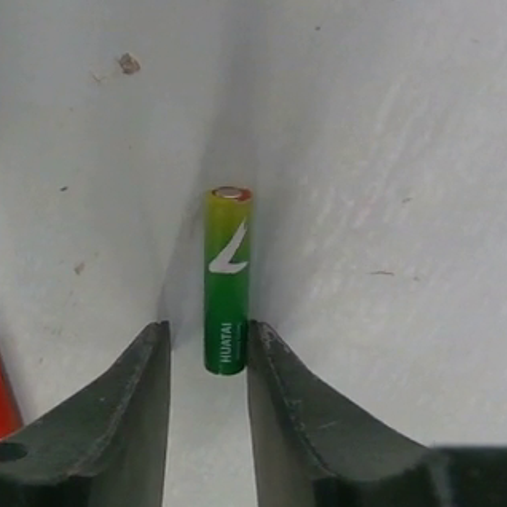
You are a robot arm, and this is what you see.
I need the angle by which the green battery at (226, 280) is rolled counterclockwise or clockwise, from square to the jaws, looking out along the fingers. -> Clockwise by 1°
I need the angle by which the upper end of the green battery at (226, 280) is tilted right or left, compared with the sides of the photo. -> Right by 1°
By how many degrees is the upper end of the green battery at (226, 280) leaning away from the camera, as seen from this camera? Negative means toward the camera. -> -24
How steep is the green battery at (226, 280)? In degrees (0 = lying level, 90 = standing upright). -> 1°
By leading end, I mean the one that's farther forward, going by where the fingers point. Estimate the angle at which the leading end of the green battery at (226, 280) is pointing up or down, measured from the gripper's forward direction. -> Up by 61°
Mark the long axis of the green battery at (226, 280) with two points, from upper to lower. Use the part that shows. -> (228, 187) and (224, 374)
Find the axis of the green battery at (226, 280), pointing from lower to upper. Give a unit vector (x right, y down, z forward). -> (0.03, -0.94, -0.35)
